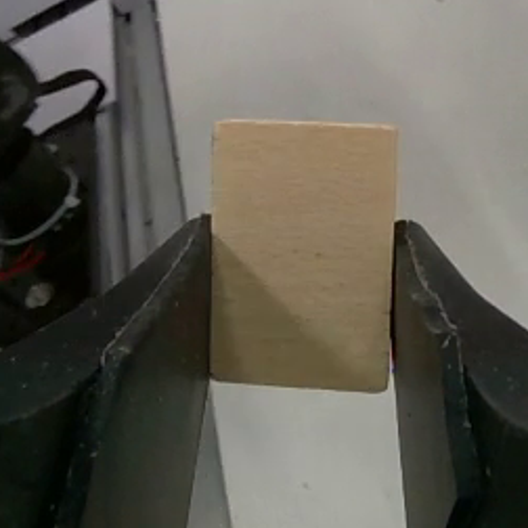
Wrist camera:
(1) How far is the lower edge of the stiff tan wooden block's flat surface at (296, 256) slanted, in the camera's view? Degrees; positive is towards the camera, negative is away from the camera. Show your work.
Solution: Normal (right, down, forward): x=-0.14, y=0.22, z=-0.96
Result: -12
